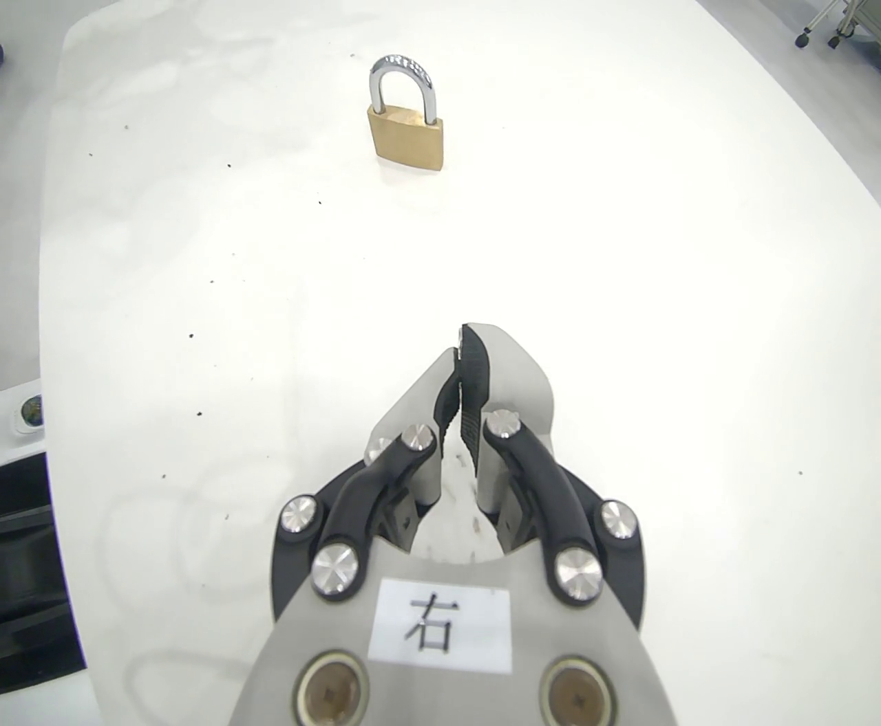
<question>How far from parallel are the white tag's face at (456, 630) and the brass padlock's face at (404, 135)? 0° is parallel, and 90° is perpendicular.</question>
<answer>61°.</answer>
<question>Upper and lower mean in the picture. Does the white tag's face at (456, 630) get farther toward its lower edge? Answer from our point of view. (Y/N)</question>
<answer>N</answer>
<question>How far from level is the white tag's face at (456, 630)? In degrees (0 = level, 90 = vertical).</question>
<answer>39°.</answer>
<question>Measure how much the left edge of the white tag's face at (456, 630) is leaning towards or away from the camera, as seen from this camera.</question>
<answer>Away by 1°.</answer>
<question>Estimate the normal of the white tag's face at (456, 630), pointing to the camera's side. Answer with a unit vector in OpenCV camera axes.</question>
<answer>[-0.04, -0.81, -0.59]</answer>
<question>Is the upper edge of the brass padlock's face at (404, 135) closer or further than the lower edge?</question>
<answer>Closer.</answer>
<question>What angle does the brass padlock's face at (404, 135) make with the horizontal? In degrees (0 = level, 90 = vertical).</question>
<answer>83°.</answer>
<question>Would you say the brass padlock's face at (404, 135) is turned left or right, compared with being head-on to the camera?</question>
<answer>Left.</answer>
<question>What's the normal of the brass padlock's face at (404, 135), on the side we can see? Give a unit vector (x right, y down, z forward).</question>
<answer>[-0.30, 0.88, -0.36]</answer>
